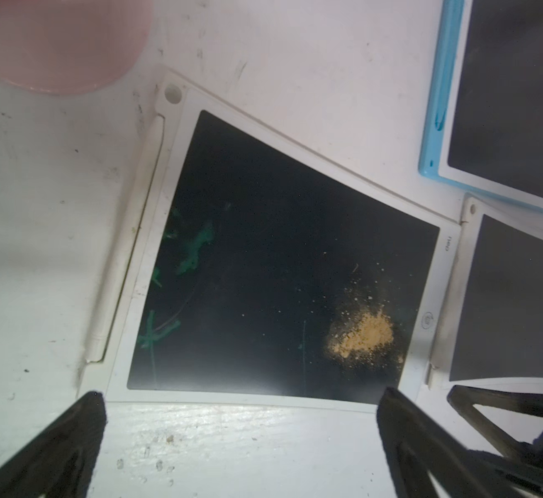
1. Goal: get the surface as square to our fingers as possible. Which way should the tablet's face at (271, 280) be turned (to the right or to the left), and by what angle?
Turn it left by 23°
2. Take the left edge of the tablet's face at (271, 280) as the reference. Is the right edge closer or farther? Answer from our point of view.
Farther
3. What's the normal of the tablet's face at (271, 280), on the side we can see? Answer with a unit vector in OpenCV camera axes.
(0.46, 0.12, -0.88)
